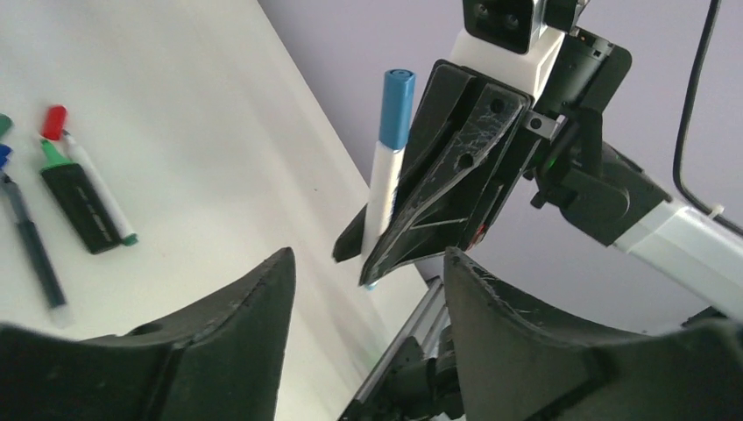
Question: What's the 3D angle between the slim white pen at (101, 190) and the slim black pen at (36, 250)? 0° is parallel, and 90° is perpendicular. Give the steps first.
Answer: Ends: lower (134, 244); upper (64, 130)
Axis, upper to lower (right, down, forward): (0.54, 0.84, -0.02)
Other ends: upper (4, 170); lower (65, 326)
Other axis, lower to upper: (-0.46, -0.88, 0.13)
Result: 8°

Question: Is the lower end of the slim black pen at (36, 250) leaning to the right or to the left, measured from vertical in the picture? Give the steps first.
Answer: Ends: lower (65, 326); upper (4, 170)
Result: right

